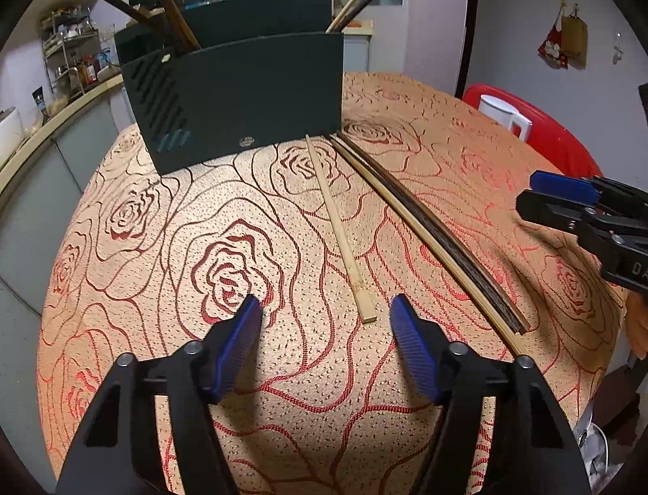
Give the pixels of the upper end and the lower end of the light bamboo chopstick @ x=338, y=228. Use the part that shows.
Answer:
x=306, y=135 and x=369, y=322
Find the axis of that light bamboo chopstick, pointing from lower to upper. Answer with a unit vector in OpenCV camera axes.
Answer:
(-0.21, -0.77, 0.60)
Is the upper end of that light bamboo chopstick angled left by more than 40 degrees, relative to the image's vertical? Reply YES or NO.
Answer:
NO
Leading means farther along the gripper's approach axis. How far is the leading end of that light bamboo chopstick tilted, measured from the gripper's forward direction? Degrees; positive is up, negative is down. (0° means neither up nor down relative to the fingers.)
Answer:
34
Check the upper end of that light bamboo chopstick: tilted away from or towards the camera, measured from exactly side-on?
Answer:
Away
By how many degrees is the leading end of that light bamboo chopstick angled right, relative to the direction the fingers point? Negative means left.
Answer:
-14
